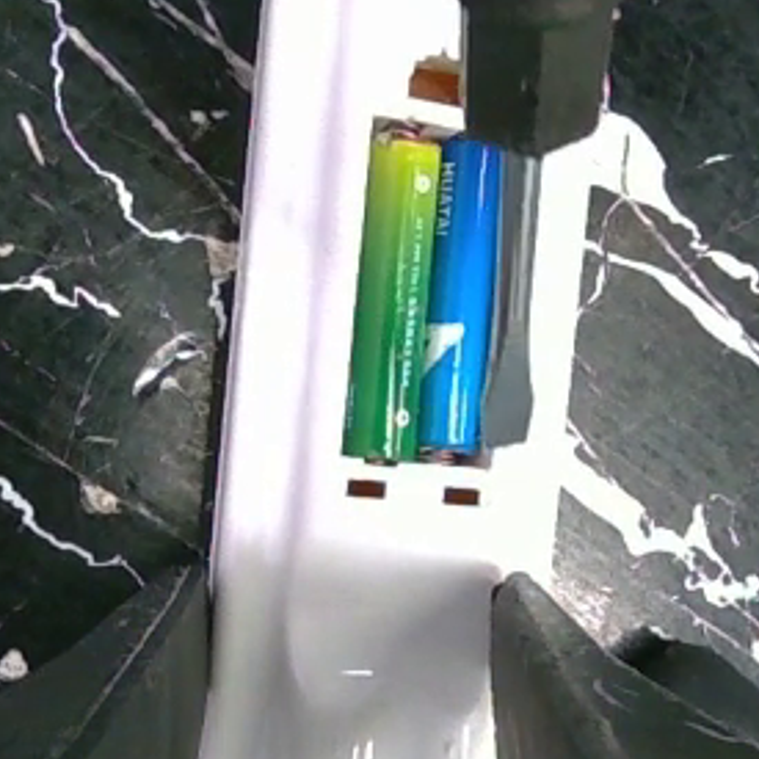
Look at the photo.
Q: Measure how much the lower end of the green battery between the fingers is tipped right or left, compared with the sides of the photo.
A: Left by 5°.
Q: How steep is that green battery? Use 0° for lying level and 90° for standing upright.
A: 1°.
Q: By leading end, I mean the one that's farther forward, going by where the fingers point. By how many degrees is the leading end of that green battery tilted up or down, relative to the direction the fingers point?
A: Up by 42°.
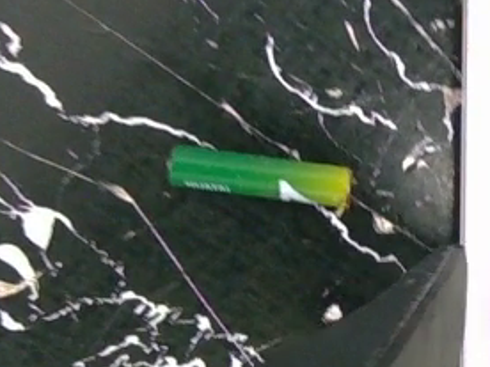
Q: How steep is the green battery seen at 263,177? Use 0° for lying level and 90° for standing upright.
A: 6°.
